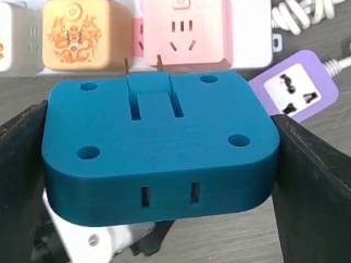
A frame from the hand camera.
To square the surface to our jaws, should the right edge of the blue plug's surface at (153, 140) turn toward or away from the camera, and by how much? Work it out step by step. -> Normal (right, down, forward): [0.02, -0.80, -0.59]
Line between the fingertips: [1.00, 0.00, 0.02]
Result: Turn it 1 degree toward the camera
